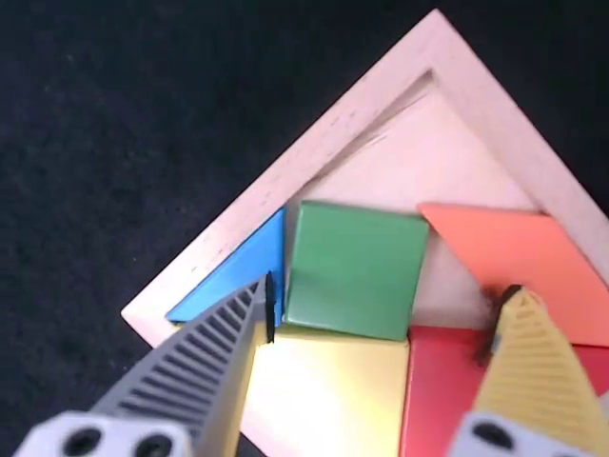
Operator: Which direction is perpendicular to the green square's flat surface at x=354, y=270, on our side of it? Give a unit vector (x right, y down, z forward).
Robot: x=-0.06, y=0.26, z=-0.96
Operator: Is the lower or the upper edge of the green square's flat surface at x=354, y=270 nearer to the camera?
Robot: upper
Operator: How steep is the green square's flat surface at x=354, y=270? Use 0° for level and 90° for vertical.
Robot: 0 degrees
